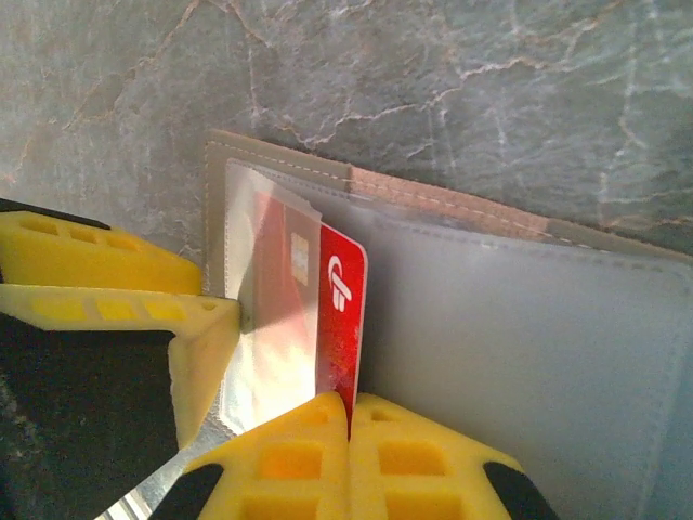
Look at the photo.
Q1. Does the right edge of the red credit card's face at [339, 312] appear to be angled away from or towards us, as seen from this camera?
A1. towards

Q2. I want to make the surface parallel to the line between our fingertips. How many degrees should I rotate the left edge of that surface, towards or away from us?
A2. turn it 63 deg towards us

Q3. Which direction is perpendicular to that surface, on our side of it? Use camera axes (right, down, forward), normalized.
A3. [-0.90, 0.04, -0.44]

